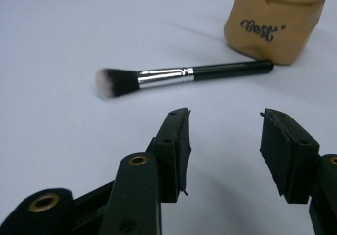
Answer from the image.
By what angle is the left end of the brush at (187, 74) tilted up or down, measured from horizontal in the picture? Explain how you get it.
Ends: left (96, 85); right (273, 65)
Result: Down by 6°.
